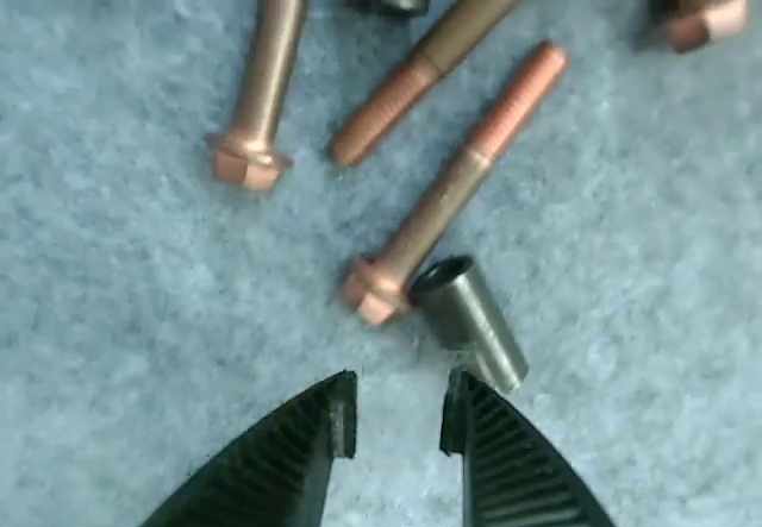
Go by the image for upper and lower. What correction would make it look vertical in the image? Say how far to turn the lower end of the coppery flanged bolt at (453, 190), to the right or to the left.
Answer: Turn it 37° right.
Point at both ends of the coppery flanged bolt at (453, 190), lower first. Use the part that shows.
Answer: (358, 314) and (560, 48)
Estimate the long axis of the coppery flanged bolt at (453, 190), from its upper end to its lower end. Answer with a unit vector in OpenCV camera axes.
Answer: [-0.59, 0.79, 0.16]
